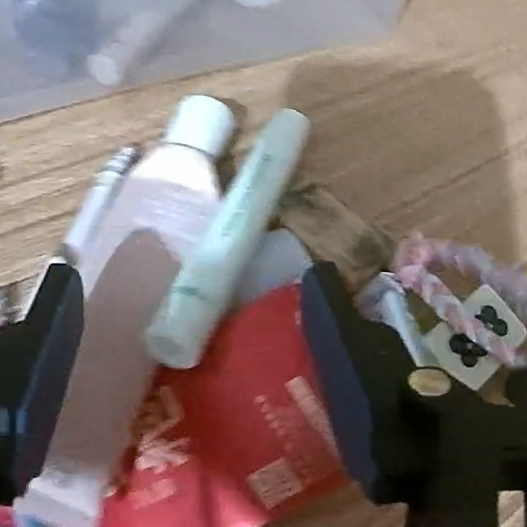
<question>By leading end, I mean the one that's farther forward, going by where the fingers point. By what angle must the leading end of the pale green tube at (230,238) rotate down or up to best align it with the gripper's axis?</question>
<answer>Turn it 22 deg down.</answer>
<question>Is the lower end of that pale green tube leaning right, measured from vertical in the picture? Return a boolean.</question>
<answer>False</answer>
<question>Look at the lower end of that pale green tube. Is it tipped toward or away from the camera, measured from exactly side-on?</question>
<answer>Toward the camera.</answer>
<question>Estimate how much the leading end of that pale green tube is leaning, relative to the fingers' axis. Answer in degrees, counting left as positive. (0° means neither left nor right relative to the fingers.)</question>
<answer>-26</answer>
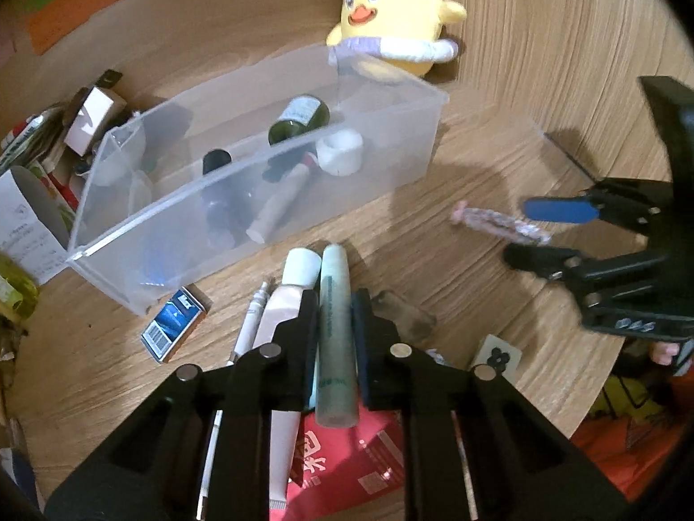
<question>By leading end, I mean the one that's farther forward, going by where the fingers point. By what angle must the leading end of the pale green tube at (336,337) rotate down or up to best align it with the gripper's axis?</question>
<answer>Turn it 14 deg down.</answer>
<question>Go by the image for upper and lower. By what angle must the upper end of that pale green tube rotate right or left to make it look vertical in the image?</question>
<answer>Turn it 1 deg right.</answer>
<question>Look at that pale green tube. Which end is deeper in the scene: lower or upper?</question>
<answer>The upper end.</answer>
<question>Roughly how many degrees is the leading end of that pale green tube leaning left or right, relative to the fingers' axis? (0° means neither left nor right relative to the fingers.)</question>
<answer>1 deg left.</answer>
